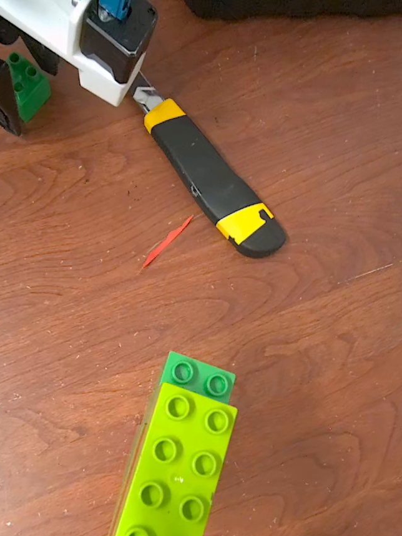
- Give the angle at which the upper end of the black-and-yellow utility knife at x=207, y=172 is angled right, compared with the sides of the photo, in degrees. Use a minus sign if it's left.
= -38
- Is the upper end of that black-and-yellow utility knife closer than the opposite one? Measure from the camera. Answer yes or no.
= No.
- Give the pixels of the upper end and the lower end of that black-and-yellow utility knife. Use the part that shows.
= x=133, y=79 and x=272, y=255
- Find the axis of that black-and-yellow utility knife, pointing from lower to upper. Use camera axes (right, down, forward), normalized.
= (-0.65, -0.75, 0.12)
